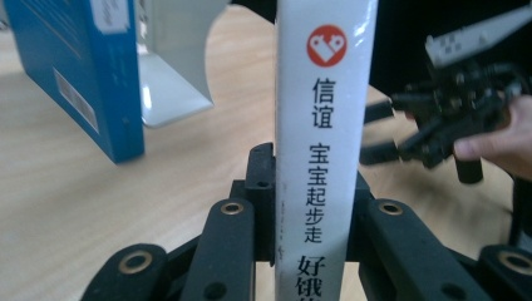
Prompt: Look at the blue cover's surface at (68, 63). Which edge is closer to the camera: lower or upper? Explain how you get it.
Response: Normal (right, down, forward): (-0.62, 0.42, -0.67)
Result: The upper edge.

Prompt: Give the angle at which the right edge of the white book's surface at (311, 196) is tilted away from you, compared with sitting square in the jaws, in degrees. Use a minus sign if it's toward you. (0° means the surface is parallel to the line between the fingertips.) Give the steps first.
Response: Normal (right, down, forward): (-0.05, 0.30, -0.95)
Line between the fingertips: (1.00, 0.00, 0.00)
Result: -3

